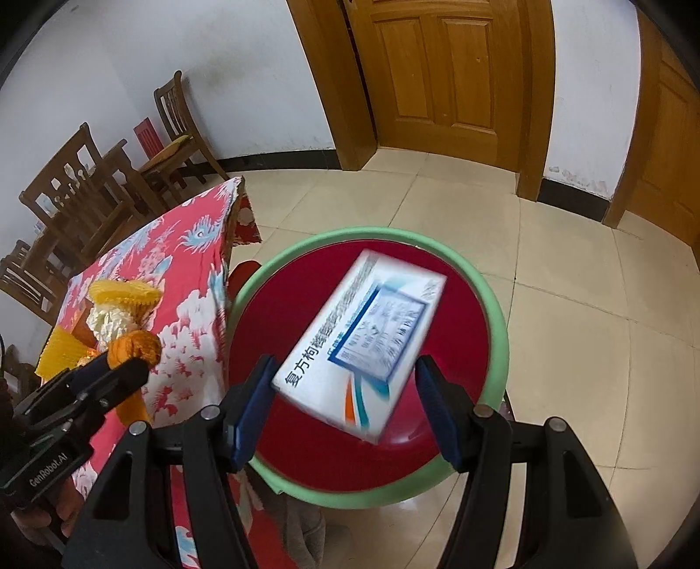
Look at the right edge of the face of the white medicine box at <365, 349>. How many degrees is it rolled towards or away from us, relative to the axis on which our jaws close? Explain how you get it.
Normal (right, down, forward): (-0.05, -0.50, -0.87)
Line between the fingertips: (1.00, 0.00, 0.01)
Result: 3° towards

